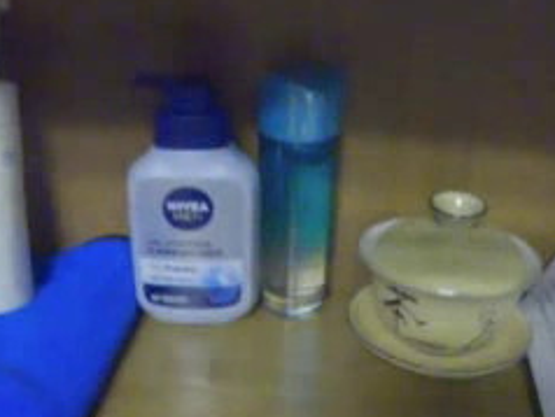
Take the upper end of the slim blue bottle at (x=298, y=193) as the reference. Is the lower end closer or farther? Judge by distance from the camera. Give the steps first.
Ends: lower (x=299, y=317); upper (x=299, y=68)
Axis, upper to lower (right, down, forward): (0.02, 0.88, 0.47)
Result: Farther.
